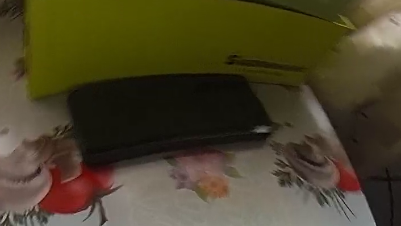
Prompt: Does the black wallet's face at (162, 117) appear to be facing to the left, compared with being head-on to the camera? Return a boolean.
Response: false

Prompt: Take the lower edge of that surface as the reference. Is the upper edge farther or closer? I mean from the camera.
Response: farther

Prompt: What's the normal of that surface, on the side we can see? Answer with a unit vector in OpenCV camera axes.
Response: [0.32, -0.65, -0.69]

